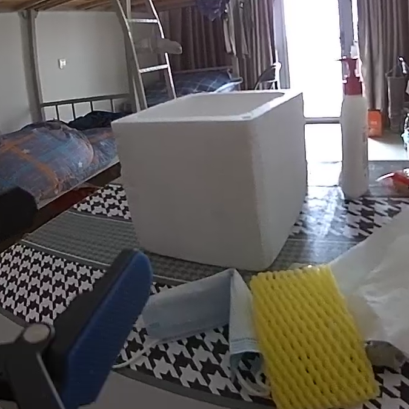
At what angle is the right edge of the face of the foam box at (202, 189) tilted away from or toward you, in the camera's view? toward me by 32°
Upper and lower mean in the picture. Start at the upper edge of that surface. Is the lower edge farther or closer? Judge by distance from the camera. farther
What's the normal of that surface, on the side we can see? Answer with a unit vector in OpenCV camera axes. x=-0.48, y=0.42, z=-0.77
